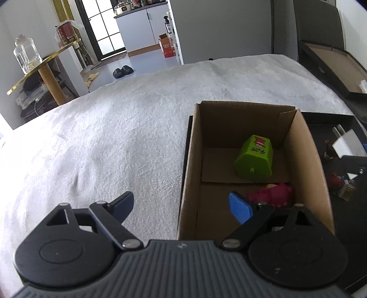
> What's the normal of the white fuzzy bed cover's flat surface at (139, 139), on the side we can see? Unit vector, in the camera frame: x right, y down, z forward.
x=-0.18, y=-0.66, z=-0.73
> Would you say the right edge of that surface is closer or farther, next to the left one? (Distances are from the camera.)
closer
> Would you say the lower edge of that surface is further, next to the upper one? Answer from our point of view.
no
